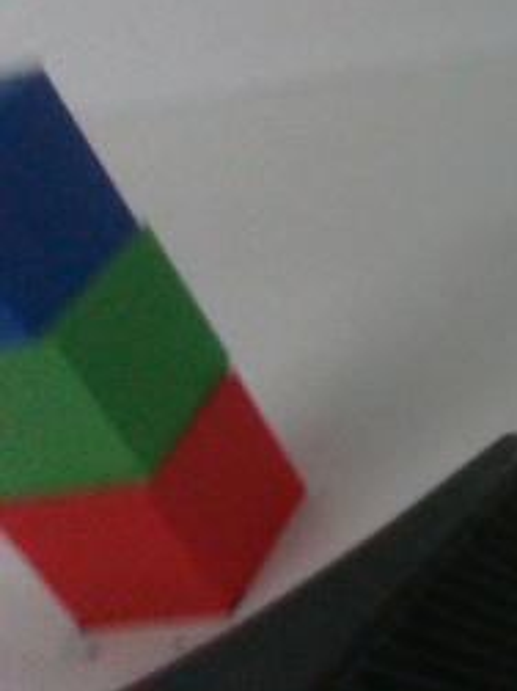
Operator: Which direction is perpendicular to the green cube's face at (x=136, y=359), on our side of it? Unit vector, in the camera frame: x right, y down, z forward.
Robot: (0.80, -0.08, -0.60)
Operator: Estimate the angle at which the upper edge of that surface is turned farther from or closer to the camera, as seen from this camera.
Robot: Farther from the camera by 6°.
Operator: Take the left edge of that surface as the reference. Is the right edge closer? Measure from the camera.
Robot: No.
